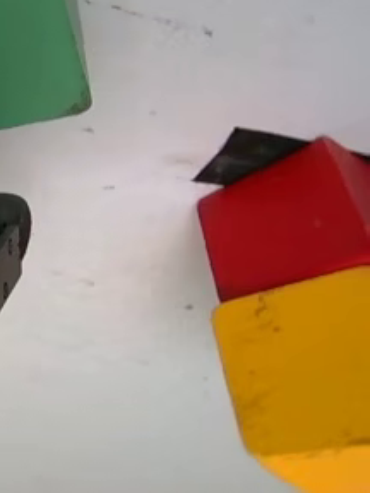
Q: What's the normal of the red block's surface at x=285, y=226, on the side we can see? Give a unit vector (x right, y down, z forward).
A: [-0.60, -0.43, -0.67]
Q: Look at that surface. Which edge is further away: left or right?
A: Left
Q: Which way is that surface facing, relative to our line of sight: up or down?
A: Up
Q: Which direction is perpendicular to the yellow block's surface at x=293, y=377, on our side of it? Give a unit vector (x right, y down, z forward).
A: [-0.49, -0.43, -0.76]
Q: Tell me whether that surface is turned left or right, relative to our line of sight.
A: Left
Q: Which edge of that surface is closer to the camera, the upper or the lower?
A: Lower
